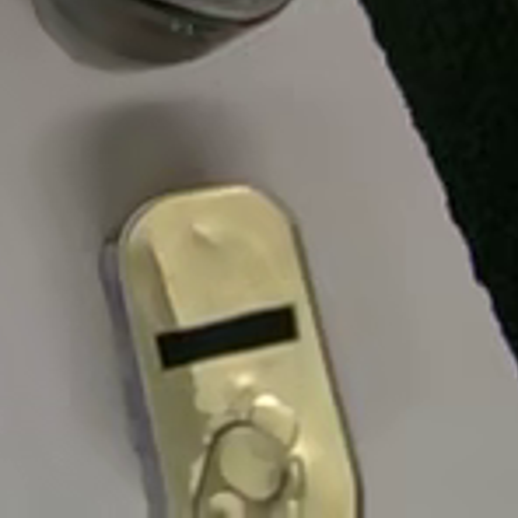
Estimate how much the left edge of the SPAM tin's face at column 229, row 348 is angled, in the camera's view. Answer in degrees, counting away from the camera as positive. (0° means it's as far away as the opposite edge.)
-13
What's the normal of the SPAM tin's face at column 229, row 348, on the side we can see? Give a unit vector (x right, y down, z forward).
(0.24, -0.03, -0.97)
